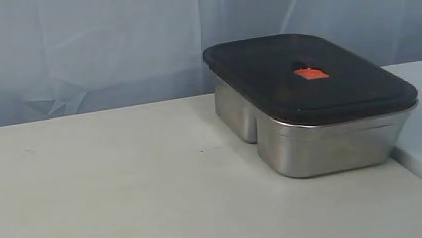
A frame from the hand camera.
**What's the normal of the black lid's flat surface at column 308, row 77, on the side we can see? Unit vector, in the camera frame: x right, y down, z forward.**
[0.01, -0.91, -0.42]

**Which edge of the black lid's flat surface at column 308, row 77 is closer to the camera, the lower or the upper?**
The lower edge.

